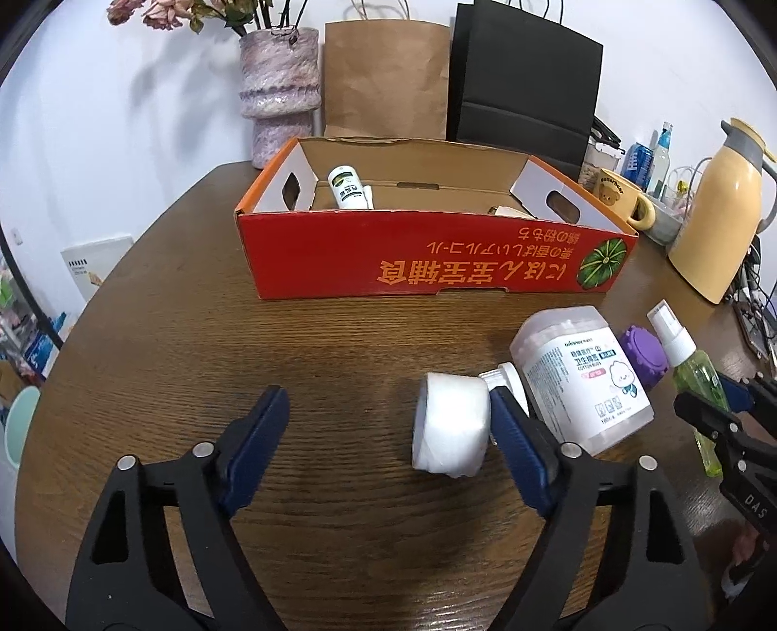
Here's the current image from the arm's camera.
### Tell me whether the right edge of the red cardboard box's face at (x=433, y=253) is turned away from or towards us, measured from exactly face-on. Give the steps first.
Normal (right, down, forward): (0.11, 0.75, -0.65)
Result: away

